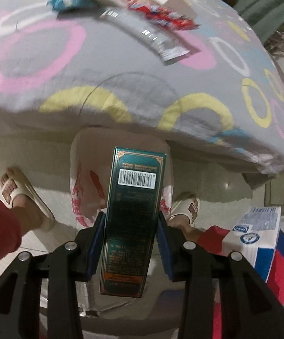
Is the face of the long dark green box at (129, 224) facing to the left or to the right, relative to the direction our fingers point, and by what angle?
1 deg right
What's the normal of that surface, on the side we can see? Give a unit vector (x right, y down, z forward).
[0.10, -0.11, -0.99]
